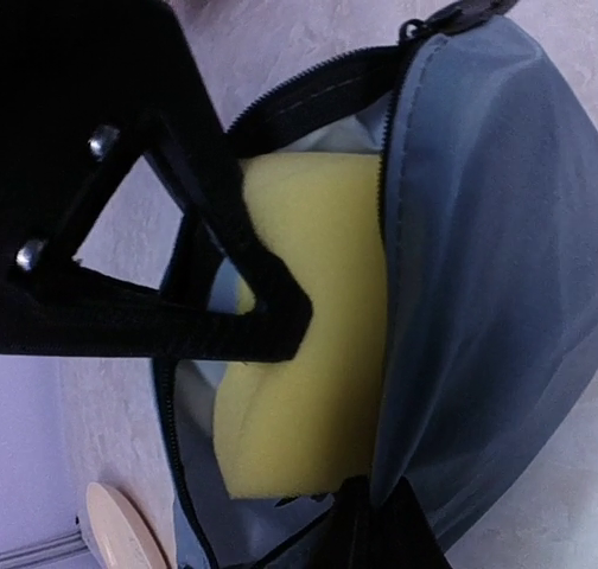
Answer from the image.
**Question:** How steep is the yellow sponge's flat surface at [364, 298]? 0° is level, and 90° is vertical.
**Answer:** 56°.

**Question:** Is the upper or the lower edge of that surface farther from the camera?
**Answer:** The lower edge.

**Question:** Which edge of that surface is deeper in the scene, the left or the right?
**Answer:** The right edge.

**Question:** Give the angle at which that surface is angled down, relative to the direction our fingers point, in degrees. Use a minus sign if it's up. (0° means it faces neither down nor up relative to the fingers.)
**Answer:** -17

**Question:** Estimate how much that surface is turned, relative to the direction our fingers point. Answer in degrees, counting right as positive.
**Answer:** 23

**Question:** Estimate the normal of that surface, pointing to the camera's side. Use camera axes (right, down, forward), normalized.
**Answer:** [0.21, 0.14, -0.97]

